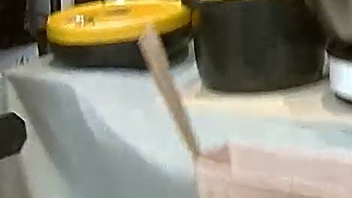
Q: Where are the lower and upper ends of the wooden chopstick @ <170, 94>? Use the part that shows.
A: <200, 161> and <144, 27>
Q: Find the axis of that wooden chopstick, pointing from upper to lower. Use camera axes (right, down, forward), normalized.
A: [0.40, 0.90, 0.17]
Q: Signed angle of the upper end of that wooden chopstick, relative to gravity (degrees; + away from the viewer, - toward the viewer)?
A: 2
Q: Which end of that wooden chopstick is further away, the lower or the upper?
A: the lower end
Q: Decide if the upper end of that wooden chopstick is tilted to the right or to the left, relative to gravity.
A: to the left
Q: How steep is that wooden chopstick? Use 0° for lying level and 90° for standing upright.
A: 72°
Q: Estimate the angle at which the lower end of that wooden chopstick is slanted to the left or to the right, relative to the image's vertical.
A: 23° to the right
